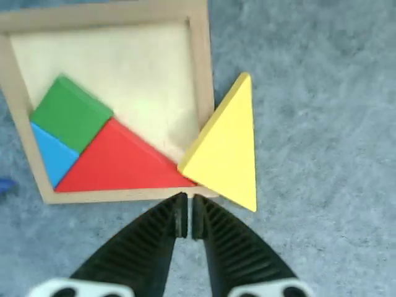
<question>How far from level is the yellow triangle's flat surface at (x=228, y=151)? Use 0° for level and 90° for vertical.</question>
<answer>22°</answer>
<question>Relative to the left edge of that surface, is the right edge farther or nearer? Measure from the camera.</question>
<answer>farther</answer>
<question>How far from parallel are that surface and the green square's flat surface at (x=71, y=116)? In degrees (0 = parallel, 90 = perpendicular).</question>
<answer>23°</answer>
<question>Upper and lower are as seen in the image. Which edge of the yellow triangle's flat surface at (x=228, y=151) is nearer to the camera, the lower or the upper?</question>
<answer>upper</answer>
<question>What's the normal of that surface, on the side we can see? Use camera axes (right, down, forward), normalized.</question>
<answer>x=0.31, y=0.34, z=-0.89</answer>
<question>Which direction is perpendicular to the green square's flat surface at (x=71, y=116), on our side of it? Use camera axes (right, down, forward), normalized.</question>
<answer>x=-0.08, y=0.35, z=-0.93</answer>
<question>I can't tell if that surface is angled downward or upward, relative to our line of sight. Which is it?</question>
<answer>down</answer>
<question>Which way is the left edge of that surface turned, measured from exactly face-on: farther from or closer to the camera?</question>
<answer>farther</answer>
